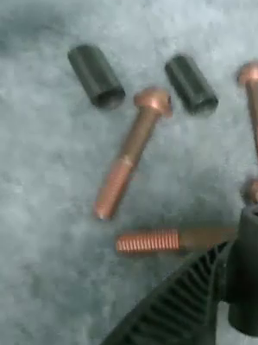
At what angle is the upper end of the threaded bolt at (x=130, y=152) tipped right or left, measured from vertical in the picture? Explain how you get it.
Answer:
Ends: upper (x=160, y=88); lower (x=98, y=218)
Result: right by 26 degrees
